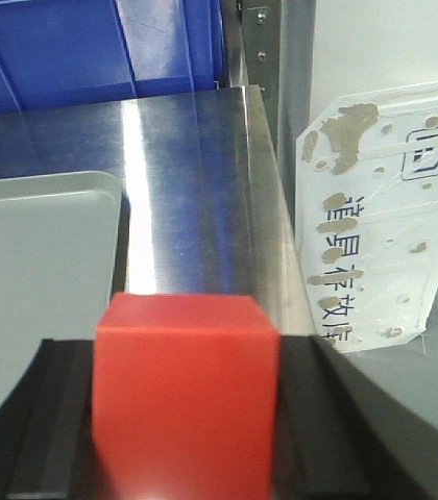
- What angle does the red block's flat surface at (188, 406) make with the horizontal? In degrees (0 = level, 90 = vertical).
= 53 deg
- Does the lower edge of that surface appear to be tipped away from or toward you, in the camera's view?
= away from me
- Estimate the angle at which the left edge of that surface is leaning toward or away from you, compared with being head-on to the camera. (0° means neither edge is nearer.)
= 4 deg toward me
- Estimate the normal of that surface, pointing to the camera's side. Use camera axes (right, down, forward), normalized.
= [0.13, 0.15, -0.98]
